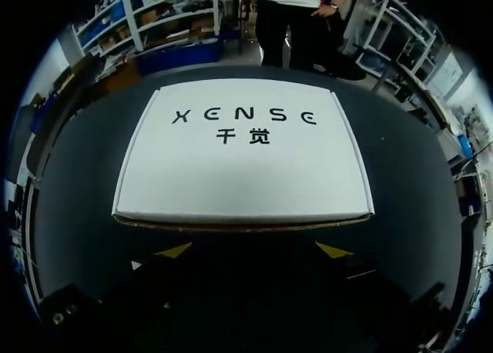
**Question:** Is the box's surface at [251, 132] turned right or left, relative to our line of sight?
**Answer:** right

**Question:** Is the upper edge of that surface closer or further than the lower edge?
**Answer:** further

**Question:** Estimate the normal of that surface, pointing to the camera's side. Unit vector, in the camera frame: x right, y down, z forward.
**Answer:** (0.09, -0.43, -0.90)

